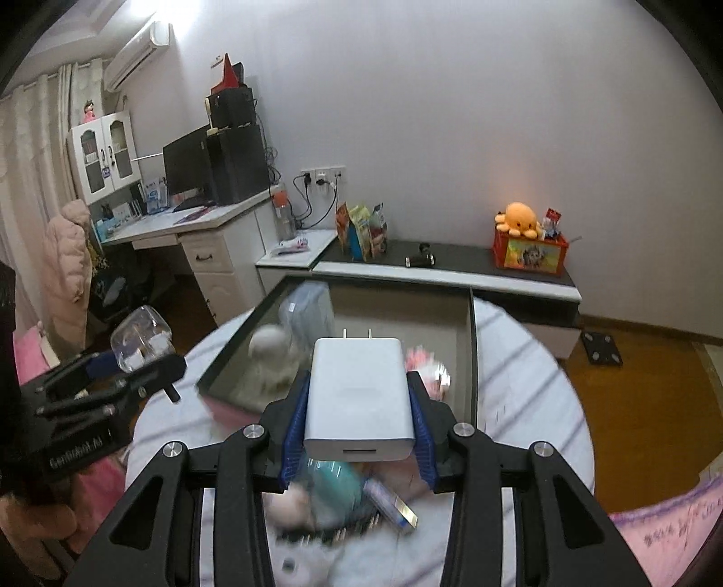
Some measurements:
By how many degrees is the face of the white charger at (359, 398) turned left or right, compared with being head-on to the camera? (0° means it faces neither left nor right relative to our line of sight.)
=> 0°
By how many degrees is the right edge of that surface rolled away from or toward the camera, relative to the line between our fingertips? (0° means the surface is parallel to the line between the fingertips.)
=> 1° toward
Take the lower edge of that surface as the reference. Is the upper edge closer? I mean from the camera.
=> No
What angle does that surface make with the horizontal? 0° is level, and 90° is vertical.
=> 5°
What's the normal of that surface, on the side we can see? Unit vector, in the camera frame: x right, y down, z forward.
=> x=0.00, y=-0.81, z=-0.59
